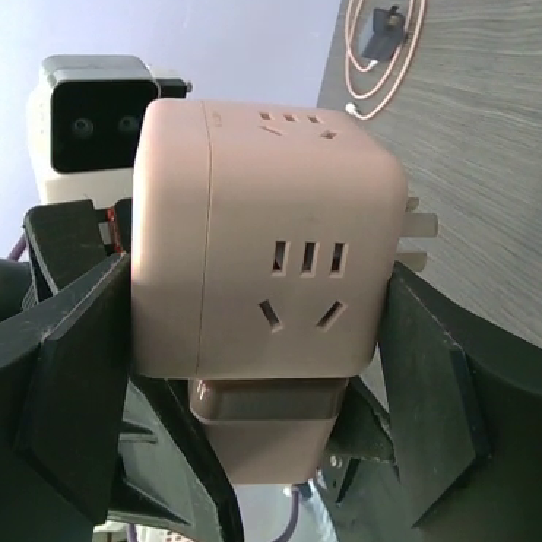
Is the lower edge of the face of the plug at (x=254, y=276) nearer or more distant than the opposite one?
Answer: more distant
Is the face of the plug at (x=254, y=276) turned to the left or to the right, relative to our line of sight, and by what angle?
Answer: 7 deg to the right
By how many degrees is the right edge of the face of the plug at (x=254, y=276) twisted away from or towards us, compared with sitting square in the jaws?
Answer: 8 deg away from us
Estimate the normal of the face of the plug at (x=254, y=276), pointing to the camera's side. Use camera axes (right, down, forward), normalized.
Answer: [0.13, 0.46, -0.88]
